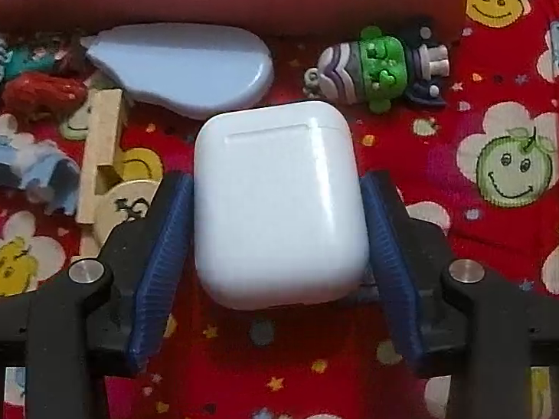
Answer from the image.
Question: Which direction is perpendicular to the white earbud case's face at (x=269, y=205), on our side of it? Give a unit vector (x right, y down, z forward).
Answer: [-0.17, -0.33, -0.93]

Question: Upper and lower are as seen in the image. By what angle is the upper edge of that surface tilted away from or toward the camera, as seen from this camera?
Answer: Away from the camera by 20°.

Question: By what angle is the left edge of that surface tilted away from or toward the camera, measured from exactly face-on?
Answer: Away from the camera by 11°.

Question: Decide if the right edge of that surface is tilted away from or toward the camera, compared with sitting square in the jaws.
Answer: Toward the camera.

